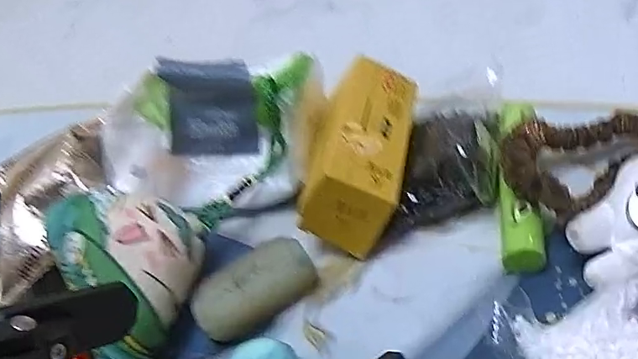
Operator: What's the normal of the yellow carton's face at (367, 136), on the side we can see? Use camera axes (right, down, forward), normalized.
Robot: [0.32, -0.54, -0.77]
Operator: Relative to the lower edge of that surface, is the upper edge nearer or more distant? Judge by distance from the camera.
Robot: More distant
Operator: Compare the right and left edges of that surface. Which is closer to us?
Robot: Left
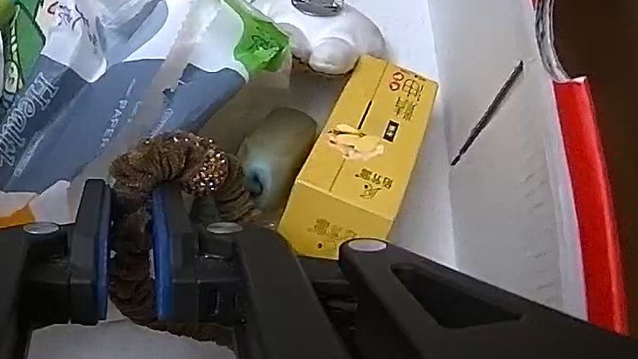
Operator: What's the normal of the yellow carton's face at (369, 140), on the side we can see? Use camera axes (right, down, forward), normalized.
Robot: [0.23, -0.66, -0.72]
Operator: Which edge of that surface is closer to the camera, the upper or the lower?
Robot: Lower
